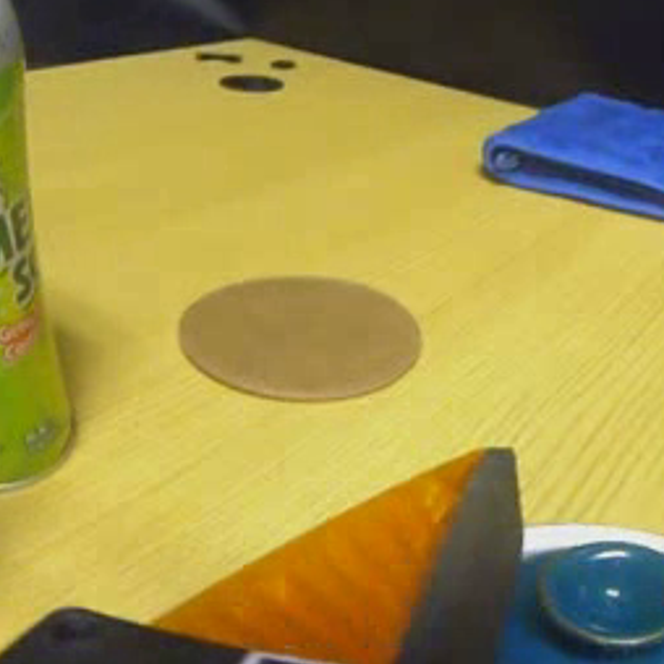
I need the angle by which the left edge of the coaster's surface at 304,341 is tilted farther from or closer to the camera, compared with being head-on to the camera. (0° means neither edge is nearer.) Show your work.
Normal (right, down, forward): x=0.01, y=-0.85, z=-0.52
Result: farther by 1 degree
